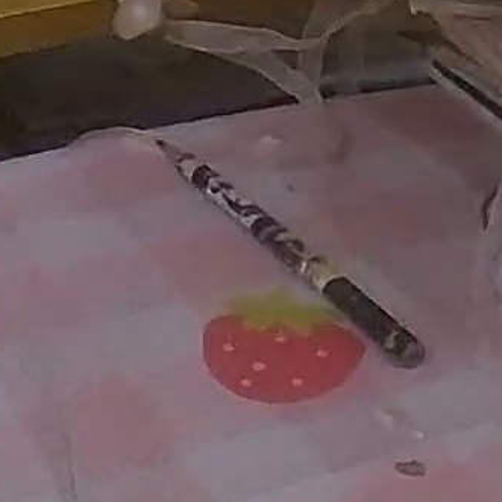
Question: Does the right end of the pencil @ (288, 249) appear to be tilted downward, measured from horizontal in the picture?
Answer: Yep

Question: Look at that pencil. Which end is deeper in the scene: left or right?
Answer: The left end

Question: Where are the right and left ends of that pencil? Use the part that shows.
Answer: (421, 363) and (153, 139)

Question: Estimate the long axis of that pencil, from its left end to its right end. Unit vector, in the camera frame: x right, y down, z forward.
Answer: (0.53, 0.47, -0.71)

